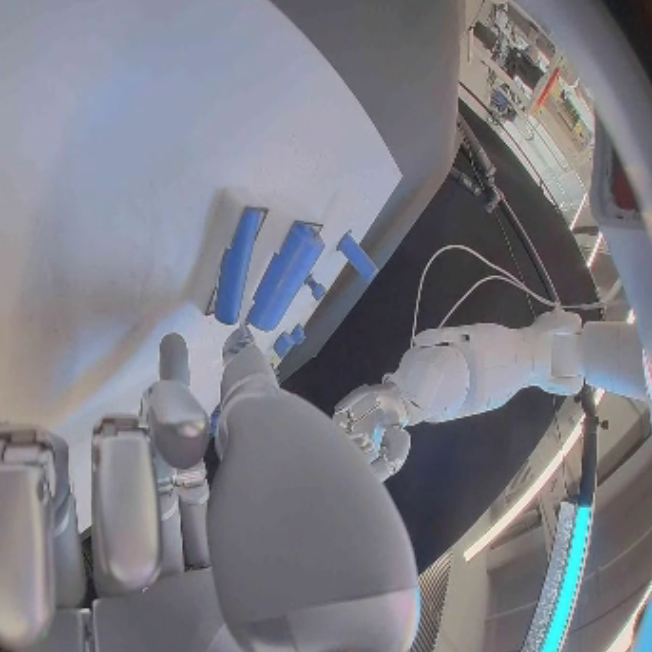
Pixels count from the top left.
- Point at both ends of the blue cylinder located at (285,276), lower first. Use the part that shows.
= (255,326) and (315,226)
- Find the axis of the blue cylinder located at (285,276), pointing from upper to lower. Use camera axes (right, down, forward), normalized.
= (-0.64, 0.64, 0.42)
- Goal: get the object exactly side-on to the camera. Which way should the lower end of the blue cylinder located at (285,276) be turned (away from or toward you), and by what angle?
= Turn it 25 deg toward me.
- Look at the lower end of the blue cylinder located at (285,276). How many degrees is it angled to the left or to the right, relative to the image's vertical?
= 31 deg left.
